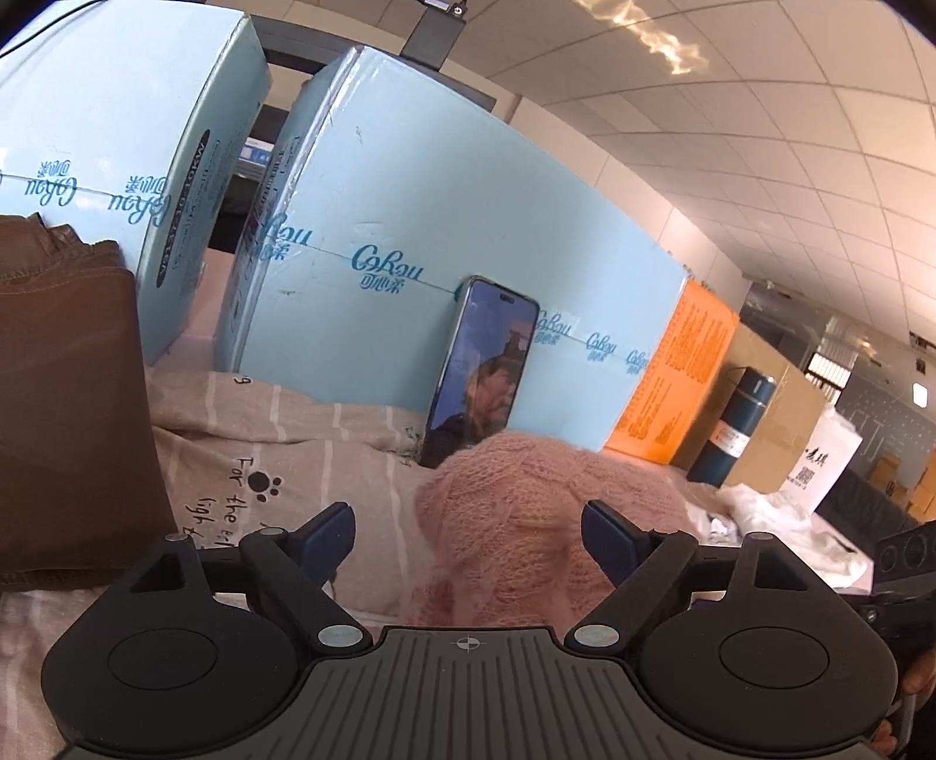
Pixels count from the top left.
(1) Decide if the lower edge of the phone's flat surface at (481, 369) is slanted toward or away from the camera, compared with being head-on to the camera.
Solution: Away.
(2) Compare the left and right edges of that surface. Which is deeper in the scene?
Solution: Right.
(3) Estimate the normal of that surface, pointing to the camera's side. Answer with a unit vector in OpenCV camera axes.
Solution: x=0.53, y=0.16, z=-0.83
